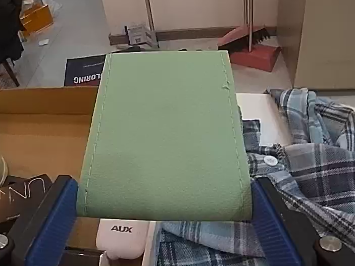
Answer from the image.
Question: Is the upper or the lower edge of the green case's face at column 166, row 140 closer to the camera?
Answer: lower

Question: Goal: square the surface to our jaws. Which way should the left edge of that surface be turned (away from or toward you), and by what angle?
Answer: turn it 4 deg toward me

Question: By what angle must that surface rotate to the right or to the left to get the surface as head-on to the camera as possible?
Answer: turn it 3 deg right

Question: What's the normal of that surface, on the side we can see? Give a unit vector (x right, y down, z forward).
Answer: (-0.02, -0.56, -0.83)

